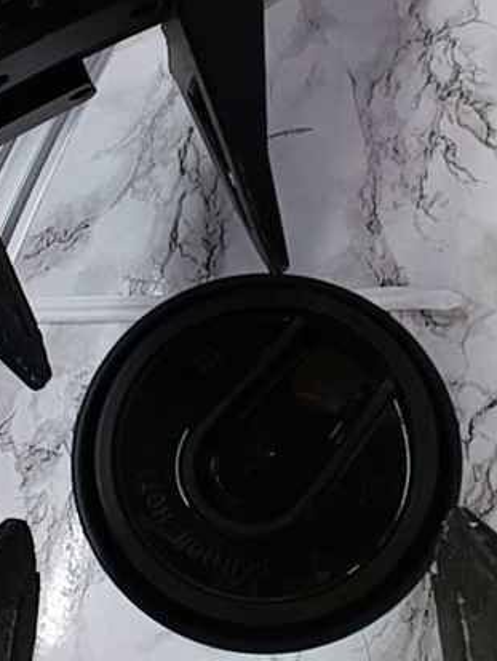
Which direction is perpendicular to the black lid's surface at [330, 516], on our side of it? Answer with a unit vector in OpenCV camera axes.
x=-0.06, y=-0.33, z=-0.94

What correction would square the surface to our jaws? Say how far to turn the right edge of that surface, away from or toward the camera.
Turn it away from the camera by 5°.

